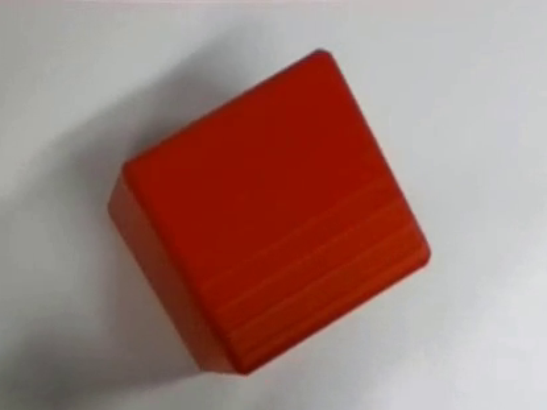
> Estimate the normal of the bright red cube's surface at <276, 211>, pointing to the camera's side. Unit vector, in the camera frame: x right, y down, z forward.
x=0.26, y=-0.15, z=-0.95
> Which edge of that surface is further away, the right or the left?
The right edge.
